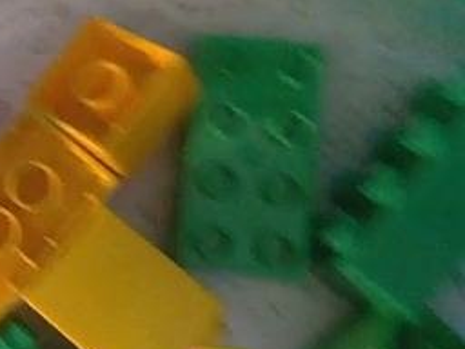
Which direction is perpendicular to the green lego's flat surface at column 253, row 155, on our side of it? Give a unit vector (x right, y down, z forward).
x=0.27, y=-0.03, z=-0.96
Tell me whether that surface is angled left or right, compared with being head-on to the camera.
right
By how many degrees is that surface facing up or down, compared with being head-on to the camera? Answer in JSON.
{"direction": "up", "degrees": 4}
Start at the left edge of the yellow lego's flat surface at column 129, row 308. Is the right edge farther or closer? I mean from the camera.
farther
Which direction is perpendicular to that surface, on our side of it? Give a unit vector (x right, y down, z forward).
x=0.30, y=-0.05, z=-0.95
